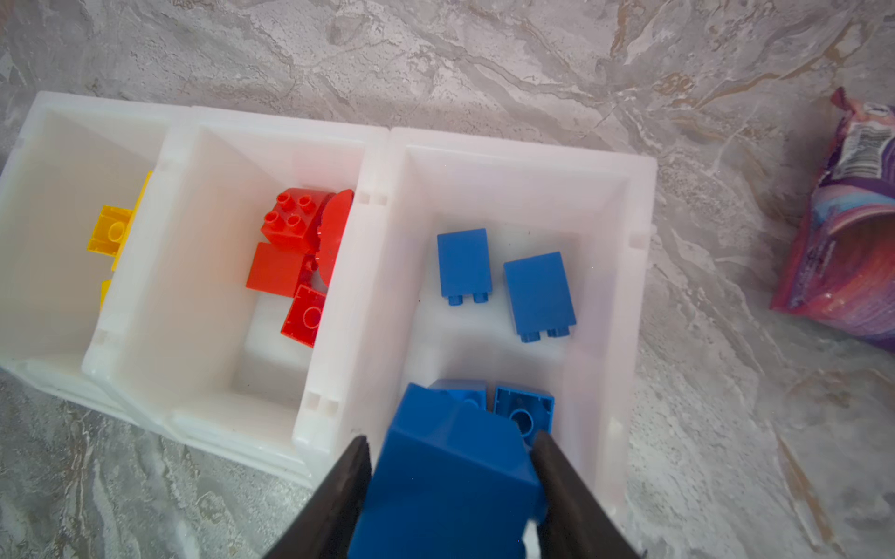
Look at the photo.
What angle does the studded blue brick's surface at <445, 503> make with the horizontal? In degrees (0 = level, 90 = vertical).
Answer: 7°
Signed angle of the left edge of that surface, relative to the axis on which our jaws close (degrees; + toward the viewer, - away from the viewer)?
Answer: -6
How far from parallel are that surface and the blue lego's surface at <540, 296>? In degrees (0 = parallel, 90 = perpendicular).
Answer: 7°
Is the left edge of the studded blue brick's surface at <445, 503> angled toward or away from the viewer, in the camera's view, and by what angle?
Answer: away by 7°
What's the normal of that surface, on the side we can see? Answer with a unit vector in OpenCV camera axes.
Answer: x=-0.10, y=-0.07, z=-0.99
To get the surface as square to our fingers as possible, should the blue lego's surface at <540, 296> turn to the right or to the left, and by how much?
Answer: turn it right by 11°
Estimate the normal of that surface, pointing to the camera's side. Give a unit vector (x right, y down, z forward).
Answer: x=-0.15, y=-0.17, z=-0.97
